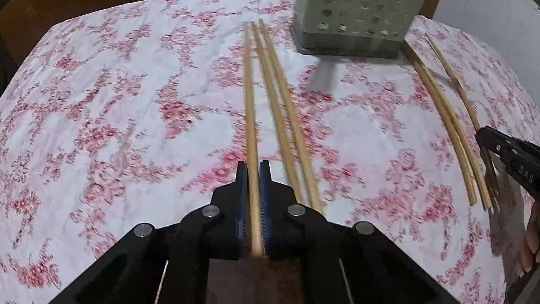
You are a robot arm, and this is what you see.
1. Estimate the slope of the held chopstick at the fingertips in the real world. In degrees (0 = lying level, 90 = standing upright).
2 deg
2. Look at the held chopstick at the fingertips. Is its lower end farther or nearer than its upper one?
Nearer
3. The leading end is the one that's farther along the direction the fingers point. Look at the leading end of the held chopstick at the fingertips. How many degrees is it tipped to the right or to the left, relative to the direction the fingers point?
Left by 3 deg
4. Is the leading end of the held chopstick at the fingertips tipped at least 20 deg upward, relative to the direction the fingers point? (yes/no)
Yes
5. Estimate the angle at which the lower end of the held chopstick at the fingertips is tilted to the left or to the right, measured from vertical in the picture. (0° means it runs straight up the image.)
Right by 3 deg
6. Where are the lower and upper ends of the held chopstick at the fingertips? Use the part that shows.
x=257, y=257 and x=245, y=23
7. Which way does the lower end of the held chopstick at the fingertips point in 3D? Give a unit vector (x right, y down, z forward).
(0.09, 0.87, -0.49)
